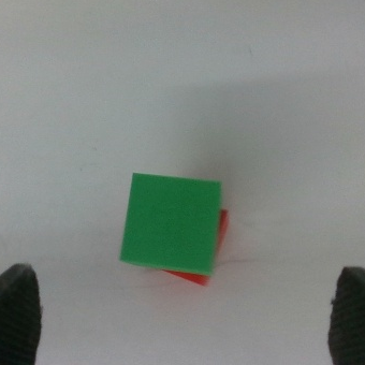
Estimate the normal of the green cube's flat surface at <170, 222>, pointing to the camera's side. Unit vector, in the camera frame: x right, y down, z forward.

[-0.11, -0.18, -0.98]

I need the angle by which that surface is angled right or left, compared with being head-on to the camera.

Left by 8°.

